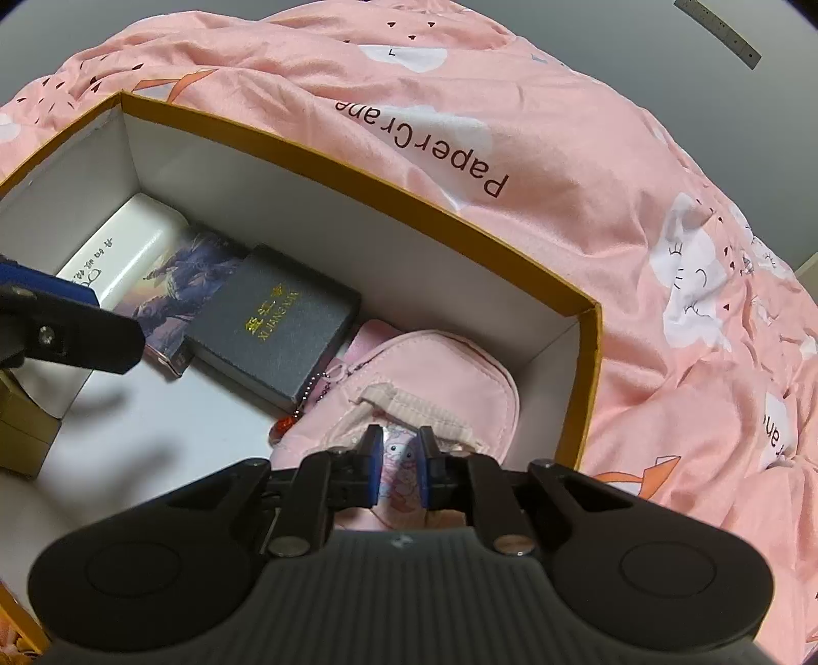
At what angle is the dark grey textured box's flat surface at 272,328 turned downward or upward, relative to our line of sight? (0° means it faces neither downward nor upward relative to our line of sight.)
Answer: Up by 28°
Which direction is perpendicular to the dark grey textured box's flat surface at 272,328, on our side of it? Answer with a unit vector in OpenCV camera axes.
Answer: [0.24, -0.46, -0.86]
